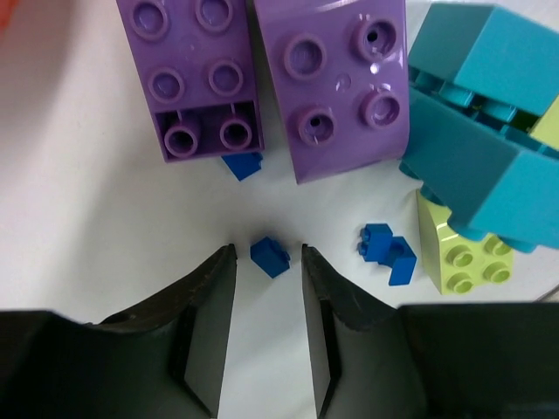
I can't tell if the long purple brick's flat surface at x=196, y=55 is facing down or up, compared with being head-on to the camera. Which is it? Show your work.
Normal (right, down, forward): (0.08, 0.54, -0.84)
Result: down
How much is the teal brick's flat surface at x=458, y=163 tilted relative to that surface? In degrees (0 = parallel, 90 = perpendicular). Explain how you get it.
Normal (right, down, forward): (-0.95, -0.20, -0.25)
Other normal: (0.08, 0.54, -0.84)
Result: 89°
